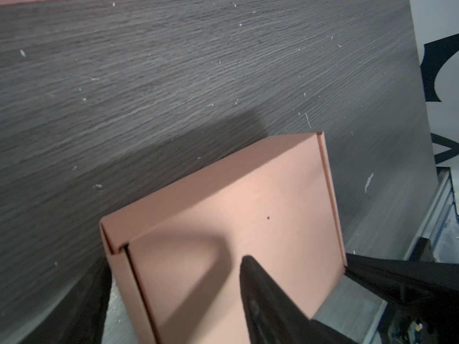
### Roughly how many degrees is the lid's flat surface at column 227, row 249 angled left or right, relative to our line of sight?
44 deg right

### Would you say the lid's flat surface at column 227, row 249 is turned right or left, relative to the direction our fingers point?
right

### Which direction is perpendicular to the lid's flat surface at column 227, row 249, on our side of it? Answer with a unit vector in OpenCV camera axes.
x=0.69, y=0.04, z=-0.73

